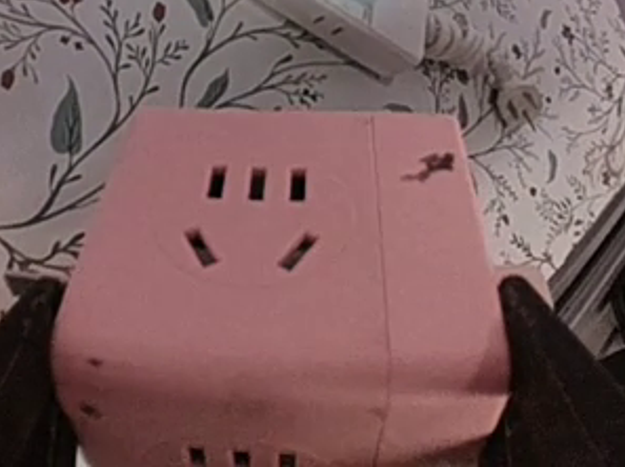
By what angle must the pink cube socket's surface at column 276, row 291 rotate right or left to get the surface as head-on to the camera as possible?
Turn it 2° left
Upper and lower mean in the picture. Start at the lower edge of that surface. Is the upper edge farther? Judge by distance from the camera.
Yep
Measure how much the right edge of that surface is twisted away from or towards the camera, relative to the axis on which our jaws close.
1° away from the camera
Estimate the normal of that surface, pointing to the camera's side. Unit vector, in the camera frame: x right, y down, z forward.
(0.05, -0.70, -0.72)
